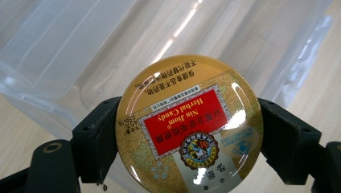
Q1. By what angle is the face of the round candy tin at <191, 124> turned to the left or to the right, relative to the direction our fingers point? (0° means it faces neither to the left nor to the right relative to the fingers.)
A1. 2 deg right

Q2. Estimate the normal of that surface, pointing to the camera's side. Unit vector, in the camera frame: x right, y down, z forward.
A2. x=0.03, y=-0.05, z=-1.00

